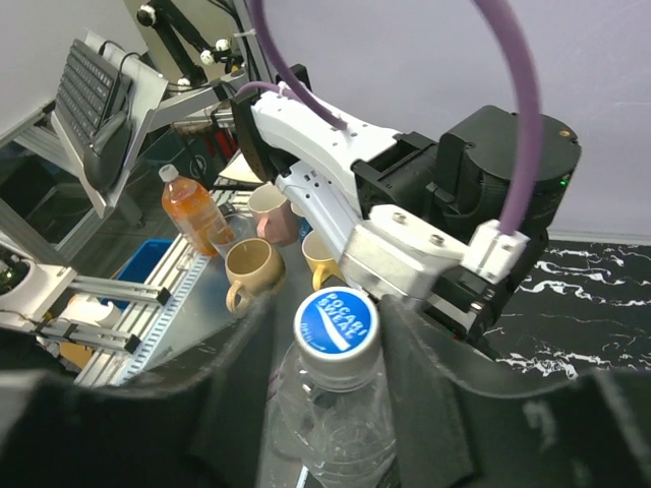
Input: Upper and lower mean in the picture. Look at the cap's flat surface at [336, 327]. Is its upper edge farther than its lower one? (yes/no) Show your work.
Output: Normal (right, down, forward): x=-0.06, y=-0.61, z=-0.79
Result: Yes
